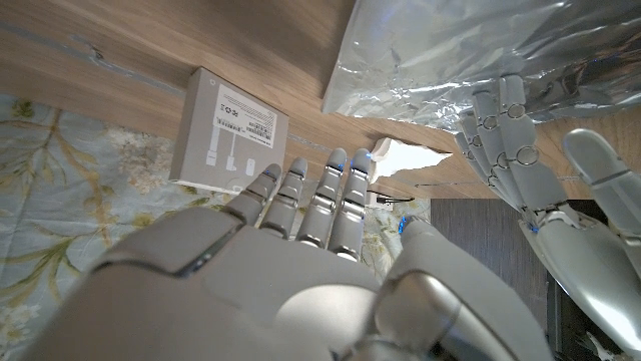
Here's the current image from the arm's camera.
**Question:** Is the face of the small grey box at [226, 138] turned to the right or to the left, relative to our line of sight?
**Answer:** right

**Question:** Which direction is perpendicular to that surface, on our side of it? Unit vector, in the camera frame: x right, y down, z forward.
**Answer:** x=0.73, y=-0.05, z=-0.69

